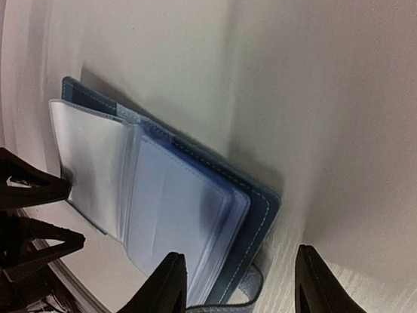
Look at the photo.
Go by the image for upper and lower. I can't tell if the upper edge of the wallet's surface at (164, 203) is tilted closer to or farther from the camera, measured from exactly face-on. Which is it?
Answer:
closer
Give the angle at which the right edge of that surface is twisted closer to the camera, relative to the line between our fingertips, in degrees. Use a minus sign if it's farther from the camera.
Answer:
29
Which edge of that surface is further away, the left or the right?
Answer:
left
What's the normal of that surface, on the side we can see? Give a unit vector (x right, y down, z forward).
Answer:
[-0.57, 0.24, -0.78]
